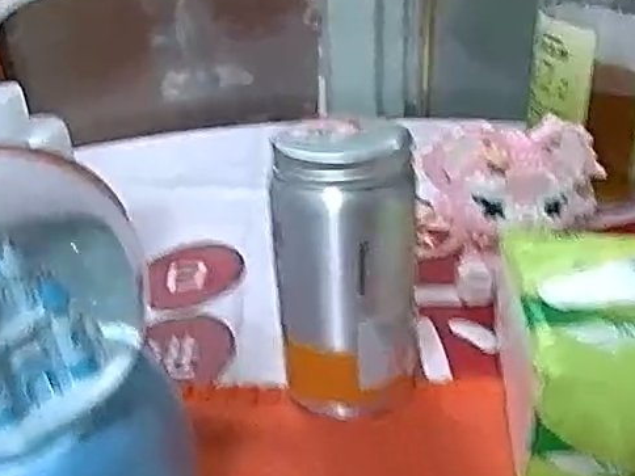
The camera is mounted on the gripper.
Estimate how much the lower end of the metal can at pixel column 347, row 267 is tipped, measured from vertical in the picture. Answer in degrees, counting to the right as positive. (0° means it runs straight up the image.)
3
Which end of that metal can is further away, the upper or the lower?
the lower end
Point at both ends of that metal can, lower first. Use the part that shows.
column 357, row 416 and column 339, row 120
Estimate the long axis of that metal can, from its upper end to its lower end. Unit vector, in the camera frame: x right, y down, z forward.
[0.08, 0.92, 0.39]
